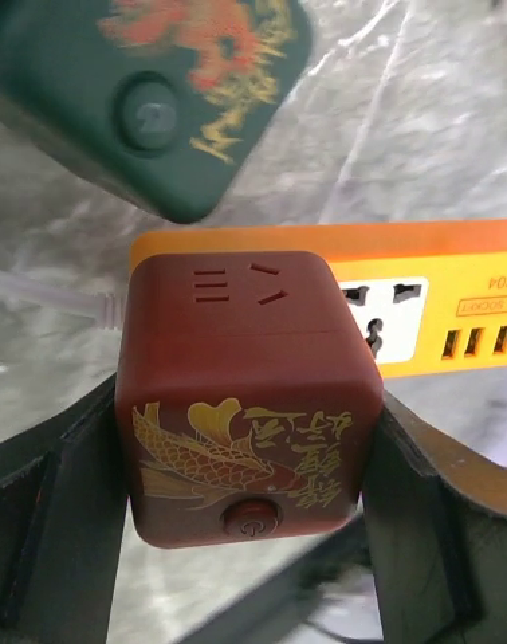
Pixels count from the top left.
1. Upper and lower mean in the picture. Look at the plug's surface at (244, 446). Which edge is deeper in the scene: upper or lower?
Lower
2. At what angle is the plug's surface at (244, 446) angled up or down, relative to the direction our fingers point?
19° up
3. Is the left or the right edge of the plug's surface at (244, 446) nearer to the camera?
Left
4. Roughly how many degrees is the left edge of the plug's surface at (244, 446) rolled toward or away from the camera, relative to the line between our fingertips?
10° toward
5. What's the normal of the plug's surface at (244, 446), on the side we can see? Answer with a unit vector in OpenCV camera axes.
x=0.13, y=0.51, z=-0.85
